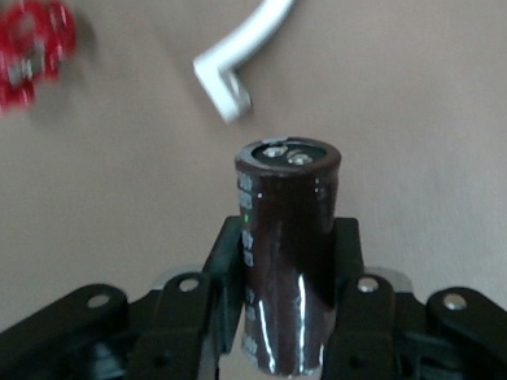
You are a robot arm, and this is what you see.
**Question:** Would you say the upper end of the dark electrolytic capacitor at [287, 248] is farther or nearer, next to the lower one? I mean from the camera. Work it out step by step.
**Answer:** Ends: upper [285, 137]; lower [290, 375]
Axis, lower to upper (right, down, forward): (-0.04, -0.93, -0.37)
Result: nearer

